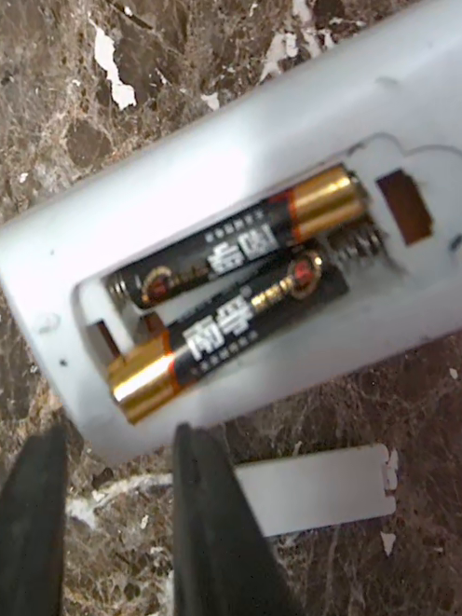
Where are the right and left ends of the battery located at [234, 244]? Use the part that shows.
[359, 187] and [112, 299]
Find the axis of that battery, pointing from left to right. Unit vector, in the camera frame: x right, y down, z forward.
x=0.90, y=-0.37, z=-0.24
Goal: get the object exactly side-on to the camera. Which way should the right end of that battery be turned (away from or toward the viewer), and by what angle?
turn it 12° away from the viewer
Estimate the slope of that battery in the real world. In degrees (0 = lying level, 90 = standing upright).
25°
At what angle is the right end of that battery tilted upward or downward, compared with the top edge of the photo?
24° upward
